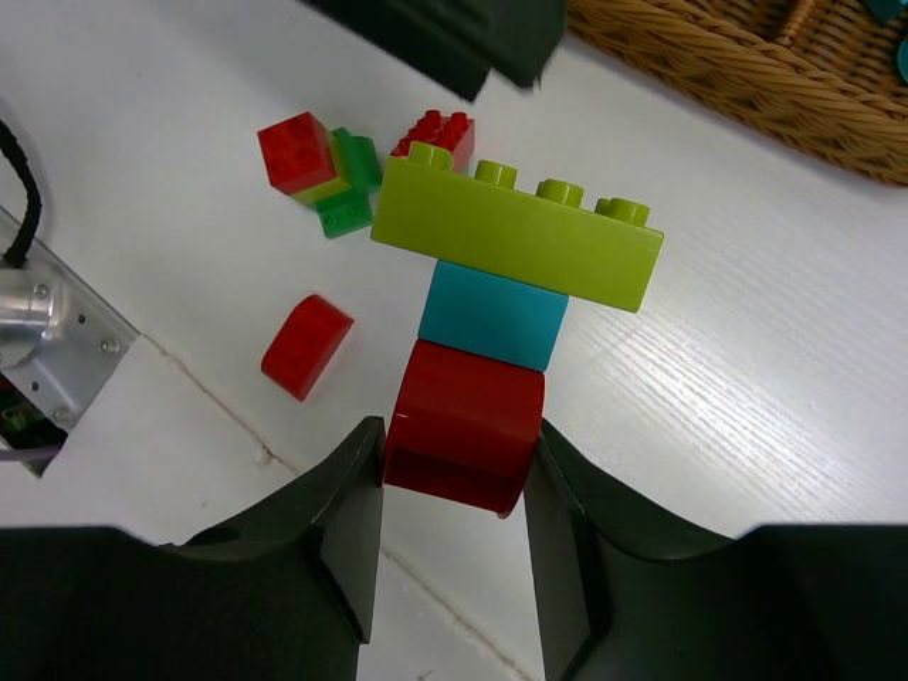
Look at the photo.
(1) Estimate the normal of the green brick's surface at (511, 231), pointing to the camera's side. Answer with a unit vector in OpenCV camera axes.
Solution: (-0.09, 0.28, -0.96)
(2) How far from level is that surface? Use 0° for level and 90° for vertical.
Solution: 19°
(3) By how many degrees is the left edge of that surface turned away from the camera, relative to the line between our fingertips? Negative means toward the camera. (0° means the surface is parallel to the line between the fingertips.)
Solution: 5
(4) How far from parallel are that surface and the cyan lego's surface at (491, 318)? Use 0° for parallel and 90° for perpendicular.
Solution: 2°
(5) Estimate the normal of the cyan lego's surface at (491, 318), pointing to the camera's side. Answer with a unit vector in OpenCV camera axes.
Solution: (-0.08, 0.25, -0.96)
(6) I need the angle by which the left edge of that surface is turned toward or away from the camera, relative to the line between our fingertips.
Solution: 4° away
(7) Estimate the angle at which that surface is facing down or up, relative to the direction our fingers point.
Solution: 34° up
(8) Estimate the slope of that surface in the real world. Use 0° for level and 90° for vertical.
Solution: 17°
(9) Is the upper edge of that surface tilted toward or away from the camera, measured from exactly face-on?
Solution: Toward
